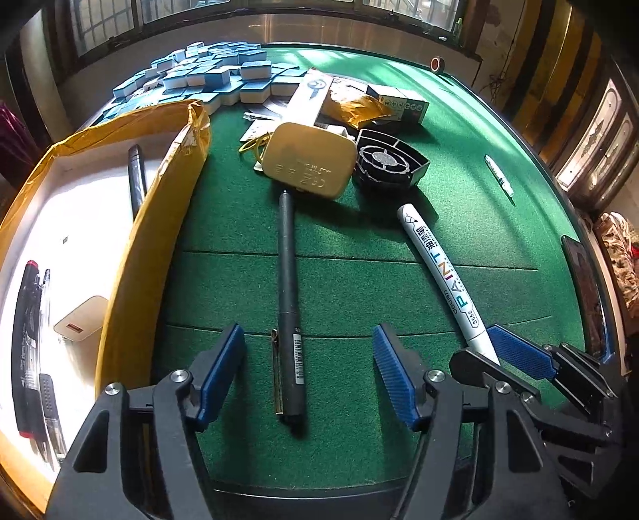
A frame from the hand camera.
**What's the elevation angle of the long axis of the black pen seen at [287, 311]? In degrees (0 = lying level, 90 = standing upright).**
1 degree

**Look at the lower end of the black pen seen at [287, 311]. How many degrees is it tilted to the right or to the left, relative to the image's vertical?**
1 degree right

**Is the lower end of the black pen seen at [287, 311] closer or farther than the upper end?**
closer

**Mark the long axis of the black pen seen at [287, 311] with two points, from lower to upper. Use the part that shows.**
[291, 432] and [287, 189]

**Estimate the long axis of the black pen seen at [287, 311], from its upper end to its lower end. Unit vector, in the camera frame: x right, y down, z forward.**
(0.07, 0.86, -0.50)

